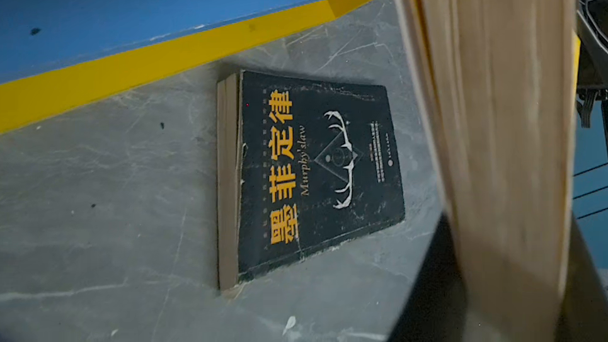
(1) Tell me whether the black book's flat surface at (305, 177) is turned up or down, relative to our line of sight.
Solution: Up
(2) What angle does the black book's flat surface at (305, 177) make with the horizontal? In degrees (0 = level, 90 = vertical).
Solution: 2 deg
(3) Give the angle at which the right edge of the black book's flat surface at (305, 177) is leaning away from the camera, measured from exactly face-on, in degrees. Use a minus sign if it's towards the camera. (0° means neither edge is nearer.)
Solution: 45
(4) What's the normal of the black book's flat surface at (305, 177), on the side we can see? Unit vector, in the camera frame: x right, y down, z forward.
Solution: x=0.69, y=-0.19, z=-0.70
